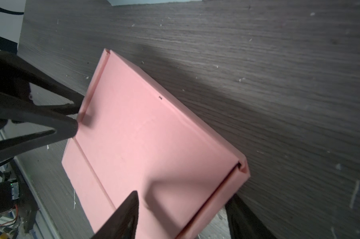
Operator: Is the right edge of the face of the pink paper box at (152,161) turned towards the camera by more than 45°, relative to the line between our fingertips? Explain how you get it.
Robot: Normal (right, down, forward): (-0.49, -0.06, -0.87)
Line between the fingertips: (1.00, 0.00, -0.01)
Result: no
